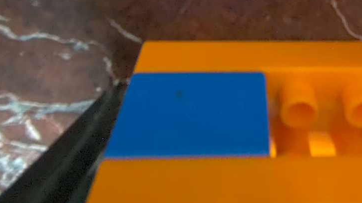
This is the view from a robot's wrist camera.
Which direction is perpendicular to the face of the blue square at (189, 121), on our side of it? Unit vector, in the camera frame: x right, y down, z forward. x=-0.10, y=-0.59, z=-0.80
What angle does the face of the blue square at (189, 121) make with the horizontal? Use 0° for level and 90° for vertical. 85 degrees
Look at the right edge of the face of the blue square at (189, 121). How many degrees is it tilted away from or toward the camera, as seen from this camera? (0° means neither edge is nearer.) 6 degrees toward
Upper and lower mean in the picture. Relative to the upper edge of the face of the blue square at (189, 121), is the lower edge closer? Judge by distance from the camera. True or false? True
